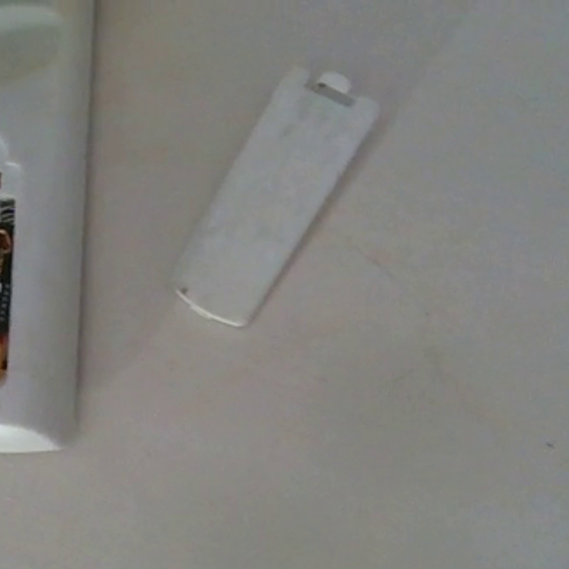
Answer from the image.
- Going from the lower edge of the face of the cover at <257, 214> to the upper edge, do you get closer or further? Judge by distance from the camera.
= further
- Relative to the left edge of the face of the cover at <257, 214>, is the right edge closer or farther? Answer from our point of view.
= closer
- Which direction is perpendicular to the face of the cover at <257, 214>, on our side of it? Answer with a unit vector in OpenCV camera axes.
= (-0.15, -0.16, -0.98)
